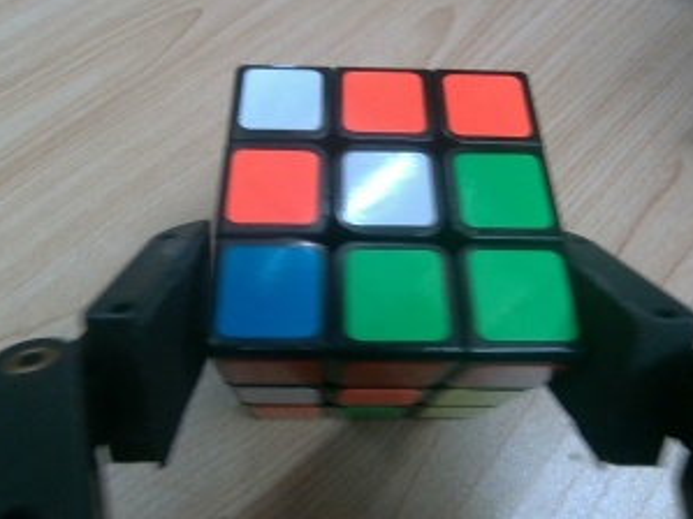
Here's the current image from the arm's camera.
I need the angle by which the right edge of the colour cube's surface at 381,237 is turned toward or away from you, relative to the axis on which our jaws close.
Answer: 2° away from me
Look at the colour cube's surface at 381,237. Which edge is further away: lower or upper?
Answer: the upper edge
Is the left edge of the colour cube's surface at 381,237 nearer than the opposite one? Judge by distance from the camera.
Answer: yes
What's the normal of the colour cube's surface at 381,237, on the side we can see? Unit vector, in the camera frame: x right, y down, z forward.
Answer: (0.08, -0.39, -0.92)
